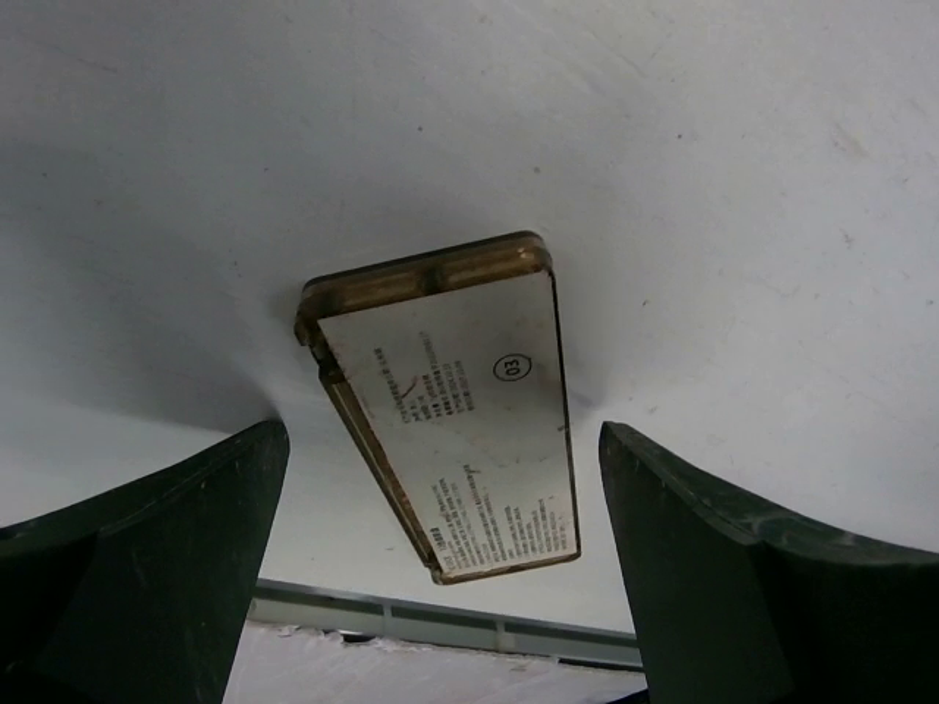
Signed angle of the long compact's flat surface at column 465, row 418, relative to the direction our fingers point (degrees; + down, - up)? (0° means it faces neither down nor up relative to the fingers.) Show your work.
Normal (right, down, forward): (0.13, 0.70, -0.71)
Fingers: (0.00, -0.77, 0.64)
Result: -6

